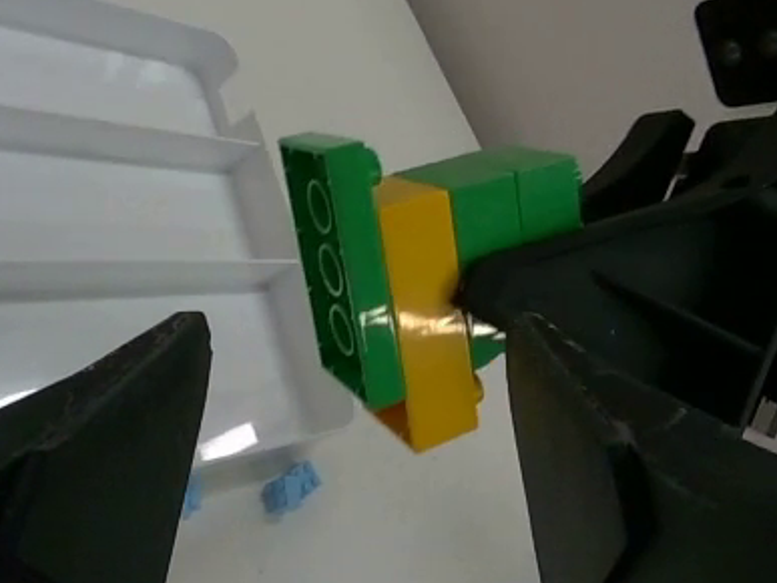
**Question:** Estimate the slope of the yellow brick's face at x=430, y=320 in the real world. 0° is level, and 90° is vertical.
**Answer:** 47°.

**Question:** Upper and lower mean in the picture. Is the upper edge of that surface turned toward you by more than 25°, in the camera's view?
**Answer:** No.

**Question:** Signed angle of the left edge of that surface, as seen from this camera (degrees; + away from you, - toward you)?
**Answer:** -26

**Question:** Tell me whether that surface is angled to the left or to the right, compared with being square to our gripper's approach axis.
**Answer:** Right.

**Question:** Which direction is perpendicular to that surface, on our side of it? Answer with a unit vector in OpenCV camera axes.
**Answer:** (0.37, 0.23, -0.90)

